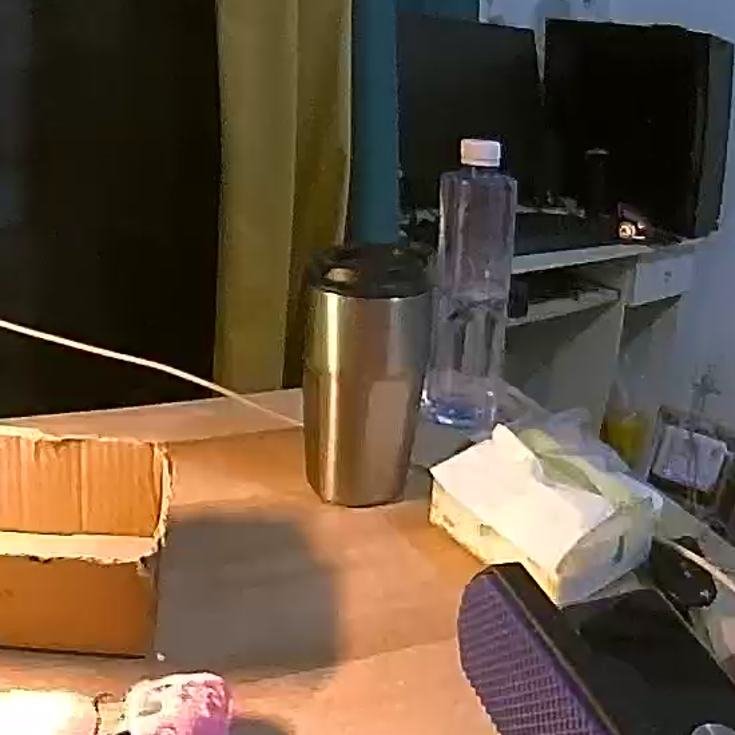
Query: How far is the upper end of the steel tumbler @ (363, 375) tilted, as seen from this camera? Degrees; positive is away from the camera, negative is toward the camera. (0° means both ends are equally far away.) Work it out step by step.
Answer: Ends: upper (365, 245); lower (357, 505)
Axis, lower to upper (right, down, forward): (0.03, -0.92, -0.39)
Result: -24
